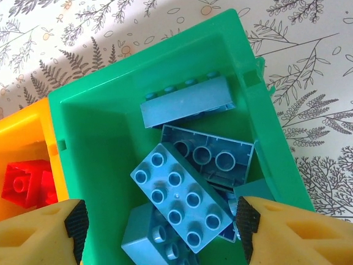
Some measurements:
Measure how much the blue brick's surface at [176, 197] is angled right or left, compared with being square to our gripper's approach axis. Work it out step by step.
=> Normal (right, down, forward): x=-0.27, y=0.00, z=-0.96
Fingers: x=-0.07, y=-0.48, z=0.88
Result: Left by 22 deg.
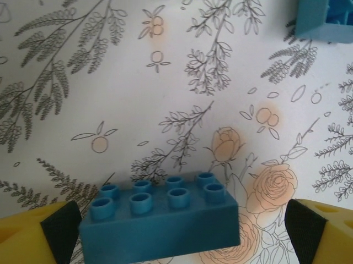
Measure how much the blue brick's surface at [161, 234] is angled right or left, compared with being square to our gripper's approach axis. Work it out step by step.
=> Normal (right, down, forward): x=0.11, y=0.12, z=-0.99
Fingers: x=0.01, y=-0.43, z=0.90
Result: Right by 8 deg.
